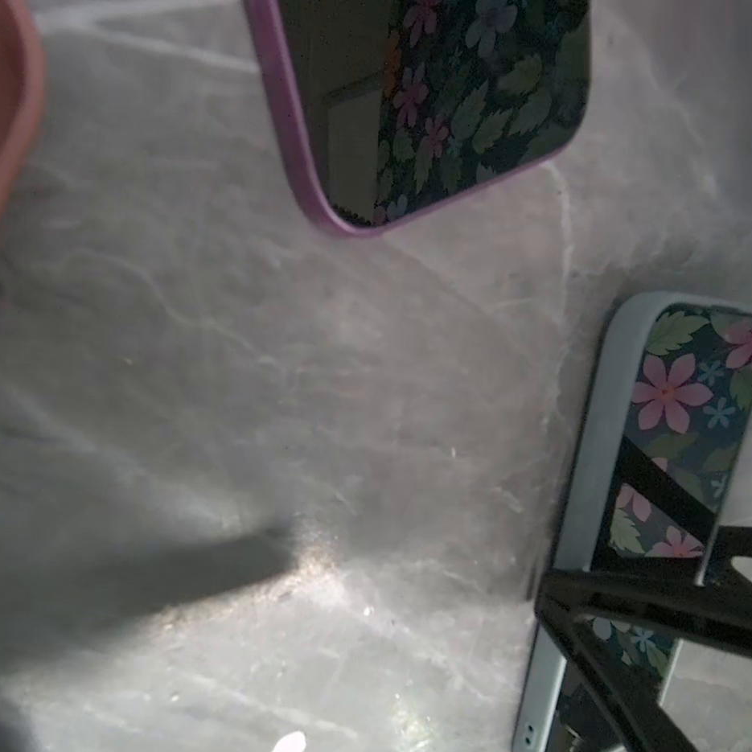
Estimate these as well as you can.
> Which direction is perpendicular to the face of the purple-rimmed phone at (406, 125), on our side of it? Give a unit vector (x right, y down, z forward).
x=0.56, y=0.07, z=-0.82
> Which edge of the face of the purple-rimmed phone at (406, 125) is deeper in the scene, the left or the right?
The right edge
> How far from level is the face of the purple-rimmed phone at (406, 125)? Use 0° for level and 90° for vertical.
4 degrees
